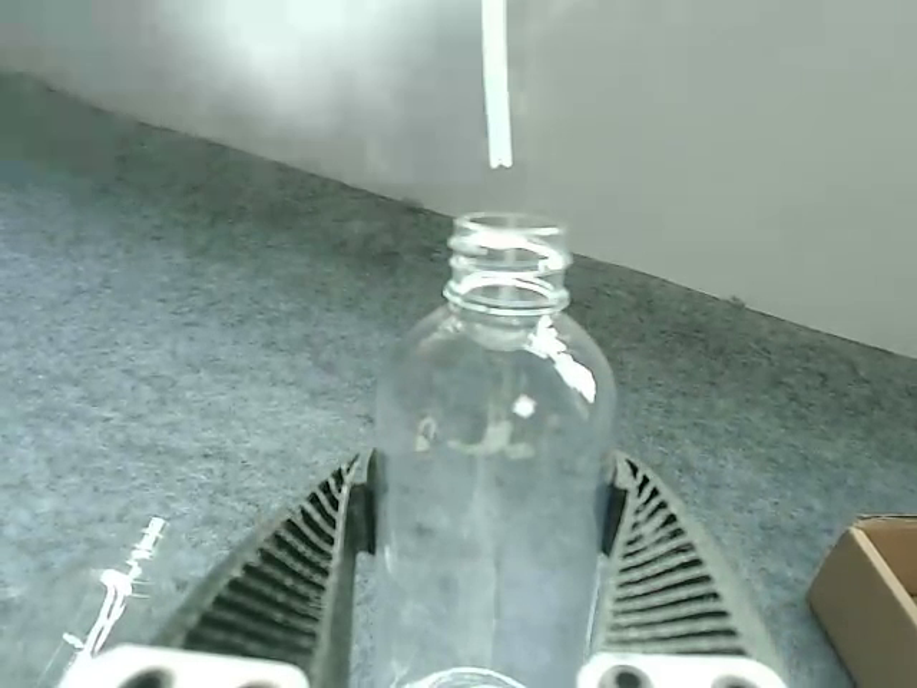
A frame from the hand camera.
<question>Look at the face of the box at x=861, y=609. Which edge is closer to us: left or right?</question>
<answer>the right edge</answer>
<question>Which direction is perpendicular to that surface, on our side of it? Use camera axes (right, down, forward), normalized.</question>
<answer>[-0.99, -0.04, -0.11]</answer>
